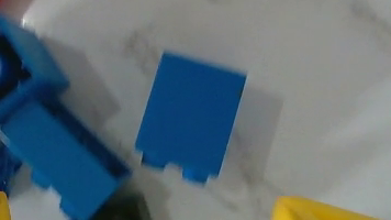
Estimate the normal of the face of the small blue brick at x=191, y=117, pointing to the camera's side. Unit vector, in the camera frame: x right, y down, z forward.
x=-0.05, y=-0.02, z=-1.00
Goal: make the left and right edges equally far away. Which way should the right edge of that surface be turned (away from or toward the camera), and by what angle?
Turn it 3° away from the camera
